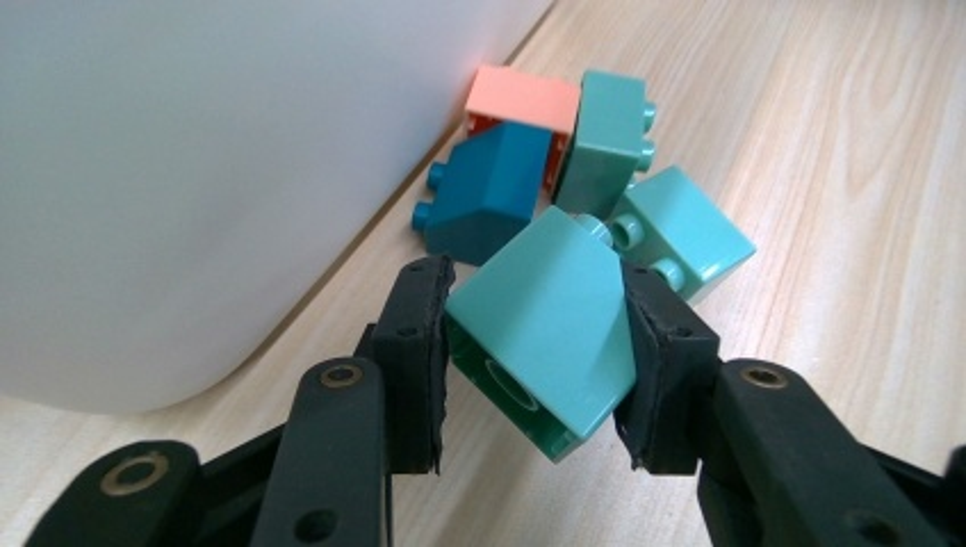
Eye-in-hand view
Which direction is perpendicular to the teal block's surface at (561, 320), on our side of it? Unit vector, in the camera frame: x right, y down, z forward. [0.02, -0.47, -0.88]
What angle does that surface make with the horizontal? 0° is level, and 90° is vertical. 3 degrees
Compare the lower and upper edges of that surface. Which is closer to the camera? lower
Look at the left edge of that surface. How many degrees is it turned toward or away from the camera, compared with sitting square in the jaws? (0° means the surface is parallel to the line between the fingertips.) 1 degree toward
